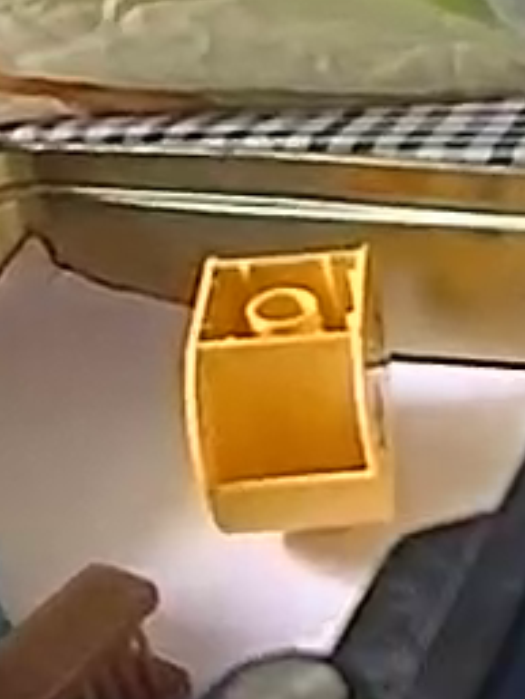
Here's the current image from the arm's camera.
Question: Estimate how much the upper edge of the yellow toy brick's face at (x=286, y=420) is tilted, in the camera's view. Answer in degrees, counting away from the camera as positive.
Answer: 0

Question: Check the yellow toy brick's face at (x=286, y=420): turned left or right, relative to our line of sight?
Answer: left

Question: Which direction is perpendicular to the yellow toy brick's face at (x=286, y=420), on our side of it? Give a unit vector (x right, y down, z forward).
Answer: [-0.16, -0.03, -0.99]

